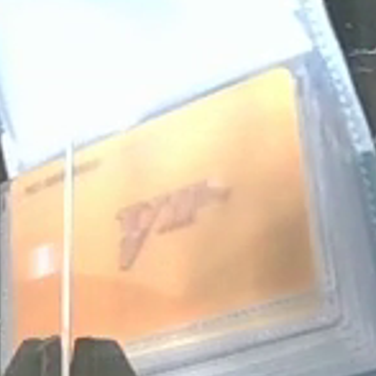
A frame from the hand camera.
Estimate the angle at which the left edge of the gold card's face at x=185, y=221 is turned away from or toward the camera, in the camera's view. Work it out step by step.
Normal (right, down, forward): (-0.56, -0.28, -0.78)
Result: away from the camera by 35°

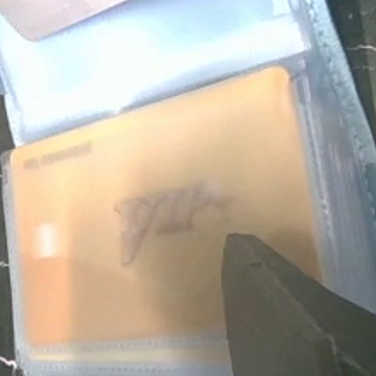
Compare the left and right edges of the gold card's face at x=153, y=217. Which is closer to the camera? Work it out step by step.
Normal (right, down, forward): (-0.55, -0.03, -0.83)
Result: the right edge

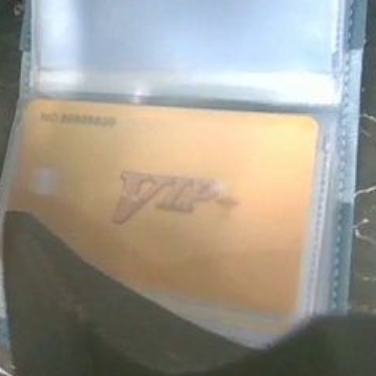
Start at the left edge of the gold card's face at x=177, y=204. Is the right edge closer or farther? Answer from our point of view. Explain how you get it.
Normal (right, down, forward): (-0.19, -0.19, -0.96)
Result: closer

